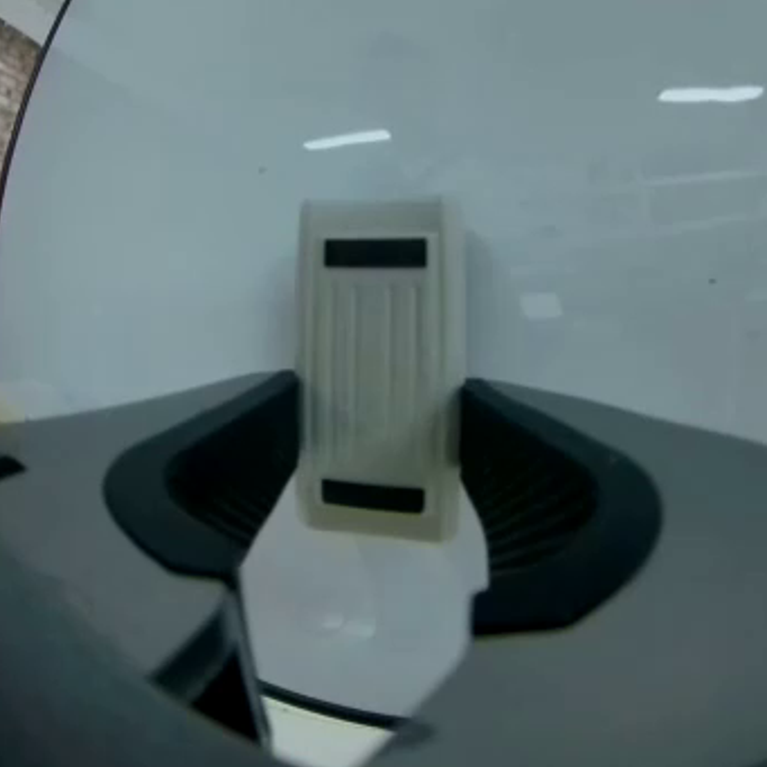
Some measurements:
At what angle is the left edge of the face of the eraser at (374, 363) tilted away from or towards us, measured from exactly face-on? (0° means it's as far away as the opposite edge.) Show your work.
Normal (right, down, forward): (-0.11, 0.32, -0.94)
Result: away by 8°
